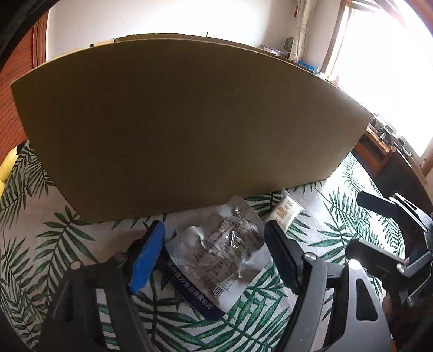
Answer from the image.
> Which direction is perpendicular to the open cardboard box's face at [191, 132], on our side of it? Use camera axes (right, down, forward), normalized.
[0.31, 0.78, -0.54]
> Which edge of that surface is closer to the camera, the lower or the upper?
Upper.
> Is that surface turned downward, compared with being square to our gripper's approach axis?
Yes.
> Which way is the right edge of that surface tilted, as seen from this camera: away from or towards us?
Away.
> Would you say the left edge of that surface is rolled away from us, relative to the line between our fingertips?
No.
